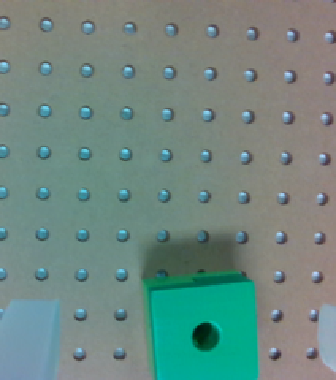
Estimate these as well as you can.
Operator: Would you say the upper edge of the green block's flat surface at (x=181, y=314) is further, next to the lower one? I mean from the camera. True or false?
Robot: false
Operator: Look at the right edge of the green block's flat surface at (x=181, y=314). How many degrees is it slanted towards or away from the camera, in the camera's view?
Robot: 16 deg away
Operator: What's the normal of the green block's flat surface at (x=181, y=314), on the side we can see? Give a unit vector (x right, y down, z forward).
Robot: [0.24, 0.08, -0.97]
